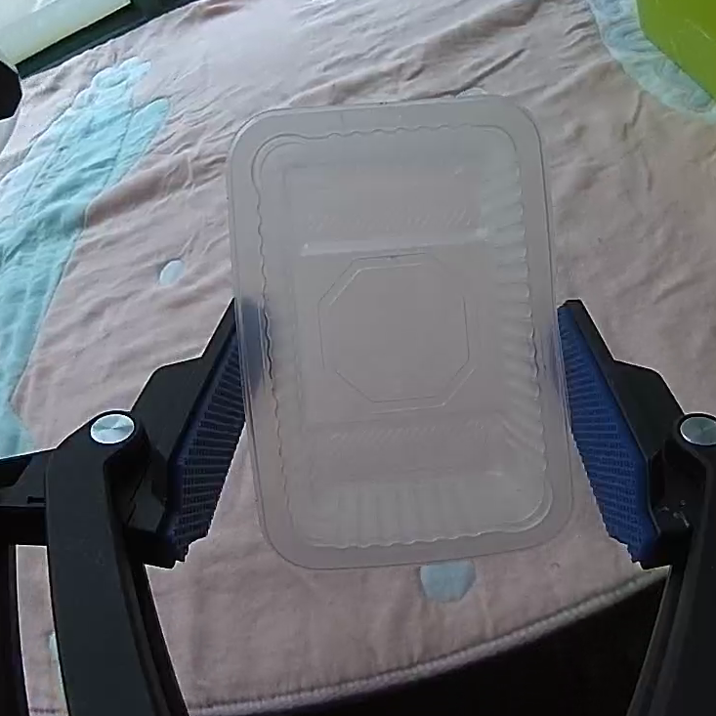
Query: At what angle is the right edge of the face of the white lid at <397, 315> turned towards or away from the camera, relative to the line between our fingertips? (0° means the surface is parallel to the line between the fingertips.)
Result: 3 degrees away from the camera
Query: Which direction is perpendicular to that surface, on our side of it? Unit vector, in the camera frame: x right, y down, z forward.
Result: [-0.02, 0.17, -0.99]
